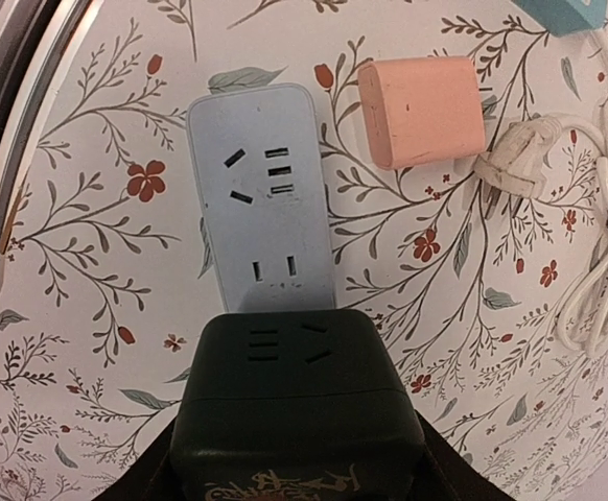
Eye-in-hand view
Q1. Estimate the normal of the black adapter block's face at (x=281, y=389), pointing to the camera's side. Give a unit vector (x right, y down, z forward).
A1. x=-0.03, y=-0.93, z=-0.37

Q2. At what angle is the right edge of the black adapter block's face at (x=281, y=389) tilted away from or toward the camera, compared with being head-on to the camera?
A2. 5 degrees toward.

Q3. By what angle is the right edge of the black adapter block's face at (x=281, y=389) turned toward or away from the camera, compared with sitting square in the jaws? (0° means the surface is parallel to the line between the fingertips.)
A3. 1 degree toward.

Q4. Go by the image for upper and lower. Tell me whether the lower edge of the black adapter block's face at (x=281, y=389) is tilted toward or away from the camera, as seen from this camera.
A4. Toward.

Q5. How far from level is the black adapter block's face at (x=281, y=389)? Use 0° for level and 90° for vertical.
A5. 88 degrees.

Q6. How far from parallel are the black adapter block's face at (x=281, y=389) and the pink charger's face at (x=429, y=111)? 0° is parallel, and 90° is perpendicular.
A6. 88 degrees.

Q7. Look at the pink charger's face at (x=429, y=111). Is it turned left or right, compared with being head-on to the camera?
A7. Right.

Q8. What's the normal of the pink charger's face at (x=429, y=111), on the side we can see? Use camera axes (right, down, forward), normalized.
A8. x=0.13, y=0.34, z=-0.93

